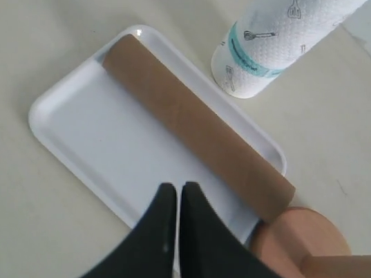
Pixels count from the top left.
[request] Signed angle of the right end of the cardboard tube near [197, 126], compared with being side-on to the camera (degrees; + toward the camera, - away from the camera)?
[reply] 6
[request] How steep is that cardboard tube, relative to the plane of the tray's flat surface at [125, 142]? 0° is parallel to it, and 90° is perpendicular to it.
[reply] 7 degrees
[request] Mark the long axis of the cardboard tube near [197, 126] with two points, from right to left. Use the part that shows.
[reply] [285, 209] and [112, 46]
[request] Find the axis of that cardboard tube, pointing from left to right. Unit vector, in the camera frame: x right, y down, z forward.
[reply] [0.72, 0.69, -0.09]
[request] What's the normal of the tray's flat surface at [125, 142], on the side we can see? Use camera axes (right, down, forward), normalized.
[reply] [0.32, -0.28, -0.90]
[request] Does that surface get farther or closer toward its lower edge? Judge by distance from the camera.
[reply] closer
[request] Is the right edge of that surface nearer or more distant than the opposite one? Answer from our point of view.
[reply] more distant
